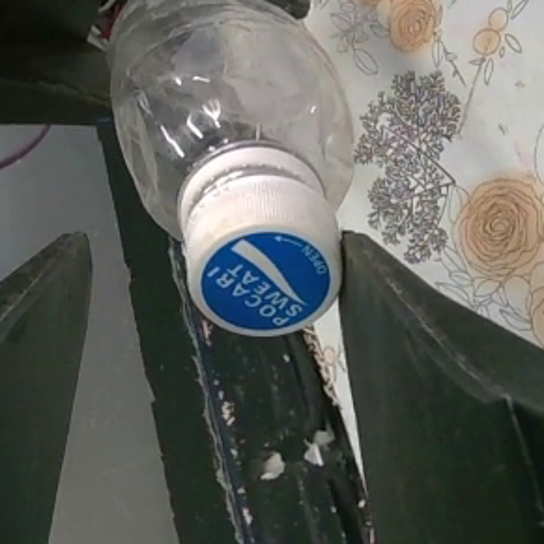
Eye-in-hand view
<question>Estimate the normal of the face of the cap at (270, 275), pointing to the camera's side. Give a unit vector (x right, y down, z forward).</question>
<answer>(0.11, 0.60, -0.79)</answer>
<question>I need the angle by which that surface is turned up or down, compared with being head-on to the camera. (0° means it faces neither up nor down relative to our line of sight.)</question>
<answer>38 degrees down</answer>
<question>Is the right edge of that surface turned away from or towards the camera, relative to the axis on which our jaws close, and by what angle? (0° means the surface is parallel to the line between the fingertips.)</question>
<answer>4 degrees away from the camera</answer>
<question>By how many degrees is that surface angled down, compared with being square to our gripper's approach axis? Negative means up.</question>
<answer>-22</answer>
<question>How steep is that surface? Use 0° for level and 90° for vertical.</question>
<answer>68 degrees</answer>
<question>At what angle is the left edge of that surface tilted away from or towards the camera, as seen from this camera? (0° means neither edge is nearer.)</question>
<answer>8 degrees towards the camera</answer>
